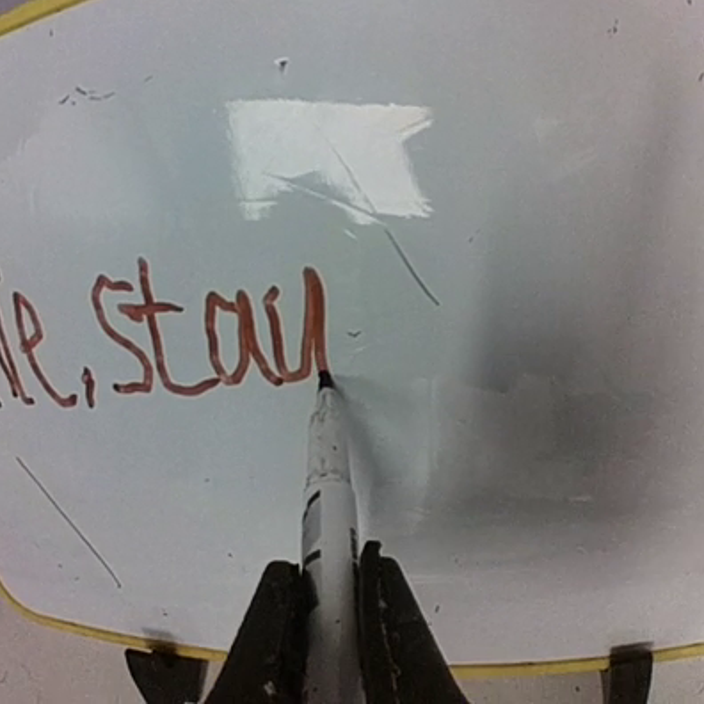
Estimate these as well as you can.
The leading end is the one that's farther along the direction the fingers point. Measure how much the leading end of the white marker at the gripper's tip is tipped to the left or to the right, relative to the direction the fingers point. 0°
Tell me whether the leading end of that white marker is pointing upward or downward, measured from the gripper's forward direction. downward
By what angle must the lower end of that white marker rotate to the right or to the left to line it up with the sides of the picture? turn it 1° to the left
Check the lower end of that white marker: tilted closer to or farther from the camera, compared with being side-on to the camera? closer to the camera
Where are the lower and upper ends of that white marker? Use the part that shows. 332,703 and 327,372
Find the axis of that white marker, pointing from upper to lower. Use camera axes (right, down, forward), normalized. (0.04, 0.36, -0.93)
